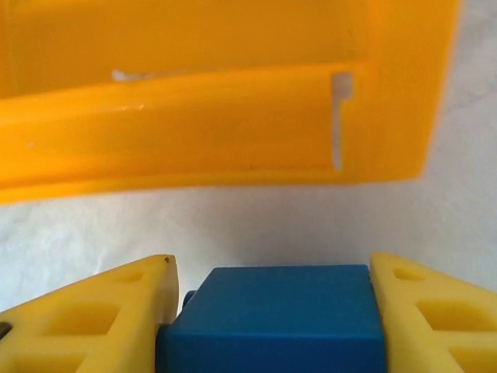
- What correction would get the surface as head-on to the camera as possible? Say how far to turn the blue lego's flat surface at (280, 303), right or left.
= Turn it right by 6°.
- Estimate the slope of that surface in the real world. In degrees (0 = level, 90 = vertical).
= 88°.
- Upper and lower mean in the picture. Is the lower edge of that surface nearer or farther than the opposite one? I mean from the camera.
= Nearer.
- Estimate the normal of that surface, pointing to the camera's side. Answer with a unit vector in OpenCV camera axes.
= (-0.06, -0.99, -0.15)
